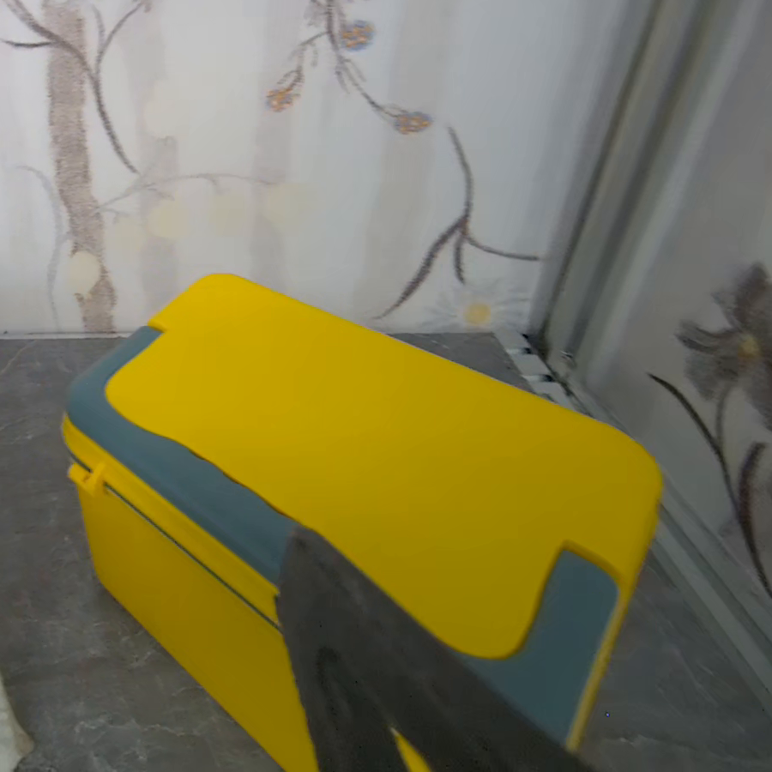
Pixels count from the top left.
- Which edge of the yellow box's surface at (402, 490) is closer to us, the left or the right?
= Left
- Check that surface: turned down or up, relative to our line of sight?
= Up
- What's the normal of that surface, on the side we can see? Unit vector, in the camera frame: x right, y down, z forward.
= x=0.18, y=-0.70, z=-0.69
